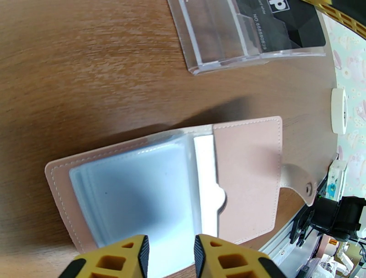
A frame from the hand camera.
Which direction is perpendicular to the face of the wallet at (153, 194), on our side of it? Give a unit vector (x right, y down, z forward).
x=0.50, y=0.10, z=-0.86

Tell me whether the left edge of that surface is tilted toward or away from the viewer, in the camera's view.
Toward

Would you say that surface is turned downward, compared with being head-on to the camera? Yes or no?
Yes

